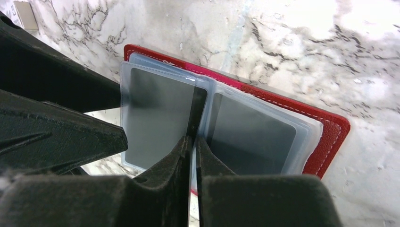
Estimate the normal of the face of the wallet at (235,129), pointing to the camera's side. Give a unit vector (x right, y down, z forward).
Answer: x=-0.48, y=0.22, z=-0.85
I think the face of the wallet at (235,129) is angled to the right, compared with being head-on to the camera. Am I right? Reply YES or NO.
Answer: NO
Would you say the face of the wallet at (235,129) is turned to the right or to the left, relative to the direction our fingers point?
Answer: To the left.
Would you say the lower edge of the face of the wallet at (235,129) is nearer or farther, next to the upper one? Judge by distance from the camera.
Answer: Farther.
